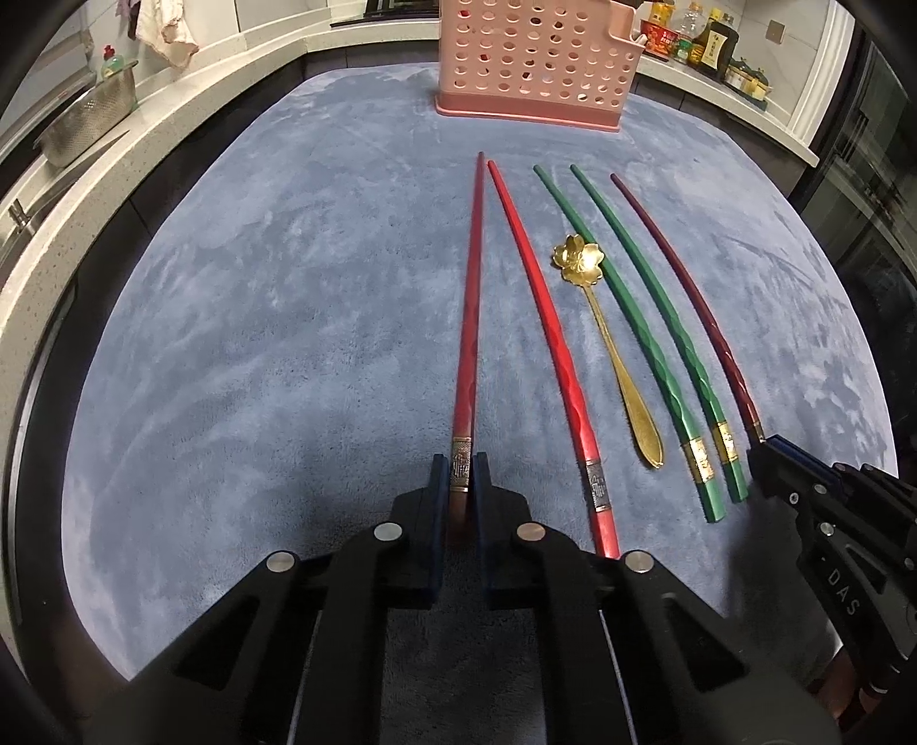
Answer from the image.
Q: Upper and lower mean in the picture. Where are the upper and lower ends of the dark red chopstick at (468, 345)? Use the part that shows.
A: (480, 152) and (455, 538)
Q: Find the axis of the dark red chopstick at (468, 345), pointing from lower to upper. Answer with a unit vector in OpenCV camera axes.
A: x=0.07, y=-0.90, z=0.44
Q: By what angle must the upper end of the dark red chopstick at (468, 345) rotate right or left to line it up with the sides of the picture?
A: turn it left by 4 deg
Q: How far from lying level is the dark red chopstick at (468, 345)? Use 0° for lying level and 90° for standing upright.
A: 0 deg
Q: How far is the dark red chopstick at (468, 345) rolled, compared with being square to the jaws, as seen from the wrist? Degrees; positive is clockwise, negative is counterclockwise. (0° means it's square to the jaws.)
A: 5
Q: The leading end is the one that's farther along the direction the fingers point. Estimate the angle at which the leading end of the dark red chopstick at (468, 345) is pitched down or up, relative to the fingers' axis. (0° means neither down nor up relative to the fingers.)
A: up by 49 deg
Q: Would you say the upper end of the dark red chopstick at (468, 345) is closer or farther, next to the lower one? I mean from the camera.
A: farther
